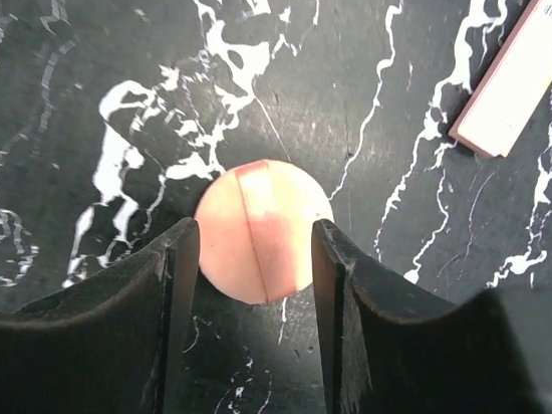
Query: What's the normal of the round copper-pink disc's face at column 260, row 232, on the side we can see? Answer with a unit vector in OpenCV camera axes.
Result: (0.14, 0.08, -0.99)
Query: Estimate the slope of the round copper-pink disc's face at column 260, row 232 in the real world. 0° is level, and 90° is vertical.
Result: 2 deg
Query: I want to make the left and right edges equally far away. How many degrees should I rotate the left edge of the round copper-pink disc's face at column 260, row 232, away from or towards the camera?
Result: Turn it 6 deg away from the camera
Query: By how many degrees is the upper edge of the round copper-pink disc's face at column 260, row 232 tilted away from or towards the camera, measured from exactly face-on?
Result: 8 deg towards
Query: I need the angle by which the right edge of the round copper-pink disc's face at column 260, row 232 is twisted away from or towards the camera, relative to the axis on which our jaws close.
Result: 7 deg away
